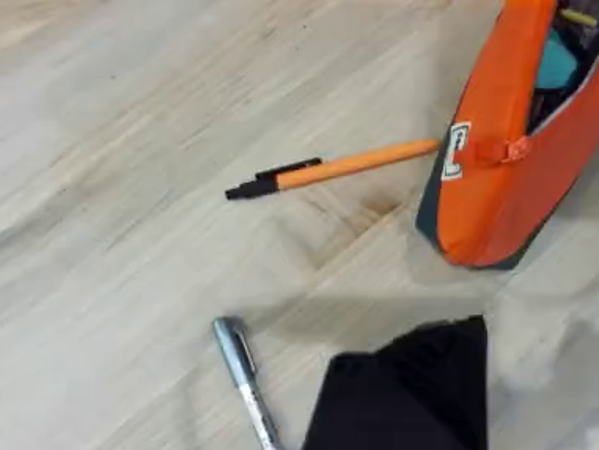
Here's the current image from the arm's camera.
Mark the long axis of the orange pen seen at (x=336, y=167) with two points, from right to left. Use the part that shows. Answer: (x=439, y=144) and (x=224, y=191)
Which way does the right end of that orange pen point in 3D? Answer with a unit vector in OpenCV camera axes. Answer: [0.96, -0.26, -0.07]
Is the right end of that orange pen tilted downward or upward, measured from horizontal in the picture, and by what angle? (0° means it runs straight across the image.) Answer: 12 degrees up.
